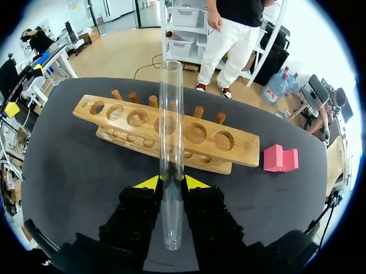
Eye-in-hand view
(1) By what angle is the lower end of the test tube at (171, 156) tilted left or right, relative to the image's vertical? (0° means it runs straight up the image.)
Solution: 0 degrees.
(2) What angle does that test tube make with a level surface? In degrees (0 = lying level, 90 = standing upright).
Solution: 17 degrees.
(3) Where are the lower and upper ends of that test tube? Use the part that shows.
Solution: (172, 250) and (171, 60)
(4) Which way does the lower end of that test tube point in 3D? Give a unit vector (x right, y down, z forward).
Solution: (0.01, 1.00, -0.08)
